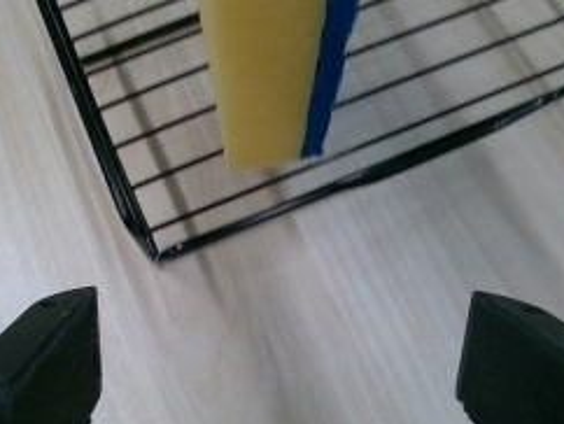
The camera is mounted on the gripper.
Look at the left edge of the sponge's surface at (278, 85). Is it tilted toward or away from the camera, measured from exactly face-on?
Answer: toward
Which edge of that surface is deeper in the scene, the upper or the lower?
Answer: lower
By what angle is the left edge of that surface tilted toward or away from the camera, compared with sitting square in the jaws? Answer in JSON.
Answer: {"direction": "toward", "degrees": 8}
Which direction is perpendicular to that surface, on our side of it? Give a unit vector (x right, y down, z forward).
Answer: [0.18, 0.91, -0.39]
